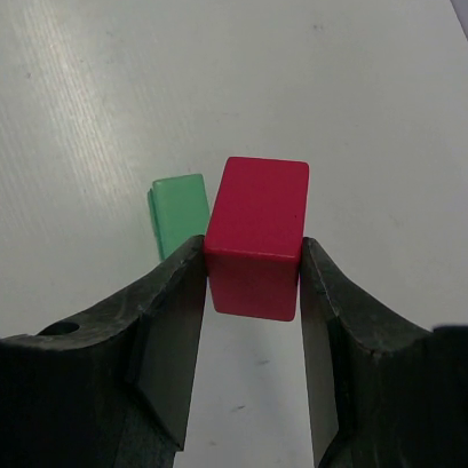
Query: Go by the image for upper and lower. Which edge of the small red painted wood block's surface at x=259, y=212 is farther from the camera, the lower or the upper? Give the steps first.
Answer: Normal (right, down, forward): (-0.08, -0.57, -0.82)
Result: The upper edge.
